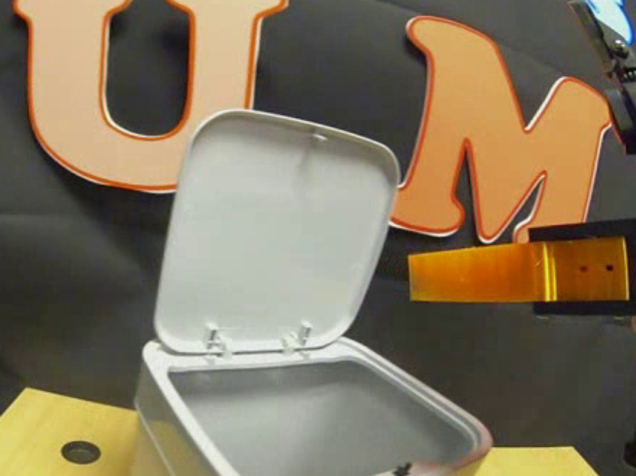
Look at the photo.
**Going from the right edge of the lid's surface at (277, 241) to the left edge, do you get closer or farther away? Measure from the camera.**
Closer

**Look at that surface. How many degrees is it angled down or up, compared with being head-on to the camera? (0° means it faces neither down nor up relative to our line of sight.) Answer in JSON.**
{"direction": "down", "degrees": 22}

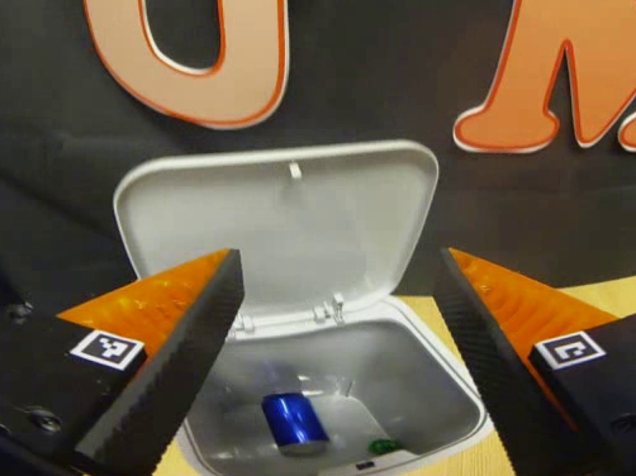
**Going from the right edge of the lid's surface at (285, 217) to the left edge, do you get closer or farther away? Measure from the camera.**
Closer

